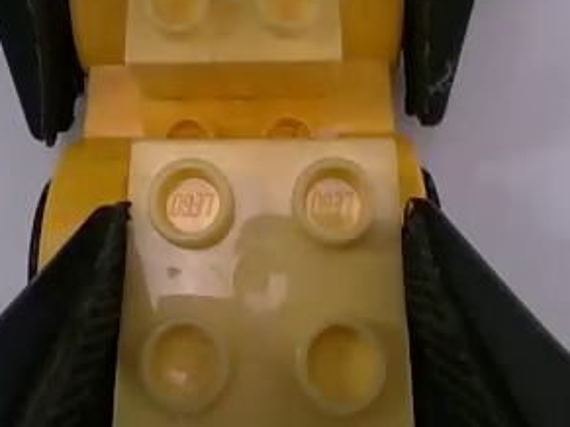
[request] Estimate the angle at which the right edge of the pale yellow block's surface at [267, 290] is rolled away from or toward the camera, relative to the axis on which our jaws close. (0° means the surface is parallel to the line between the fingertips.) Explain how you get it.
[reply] Normal (right, down, forward): x=0.00, y=-0.11, z=-0.99
Line between the fingertips: x=1.00, y=-0.01, z=0.01
Result: 1° toward
